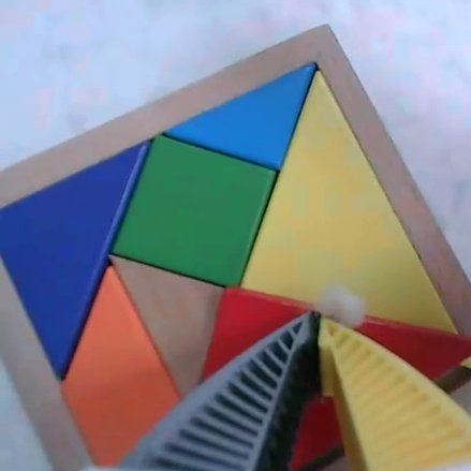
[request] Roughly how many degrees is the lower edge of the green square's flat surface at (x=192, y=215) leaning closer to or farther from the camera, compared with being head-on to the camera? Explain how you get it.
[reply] Normal (right, down, forward): x=-0.14, y=-0.09, z=-0.99
Result: 8 deg closer.
